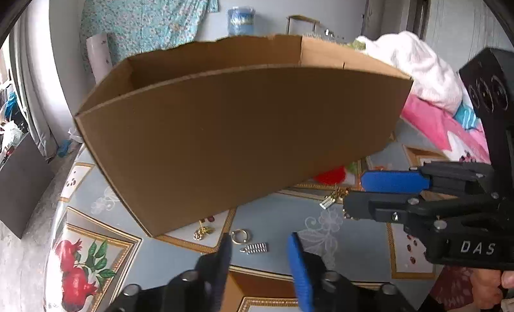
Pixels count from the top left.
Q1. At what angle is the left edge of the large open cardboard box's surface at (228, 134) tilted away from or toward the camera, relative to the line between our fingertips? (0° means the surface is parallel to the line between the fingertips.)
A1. Toward the camera by 26 deg.

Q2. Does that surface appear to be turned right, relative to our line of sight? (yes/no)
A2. Yes.

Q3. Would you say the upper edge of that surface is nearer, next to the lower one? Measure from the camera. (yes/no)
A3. Yes.

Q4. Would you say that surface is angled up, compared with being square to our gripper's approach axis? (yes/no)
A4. No.

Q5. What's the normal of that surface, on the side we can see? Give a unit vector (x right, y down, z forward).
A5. [0.44, 0.61, -0.66]

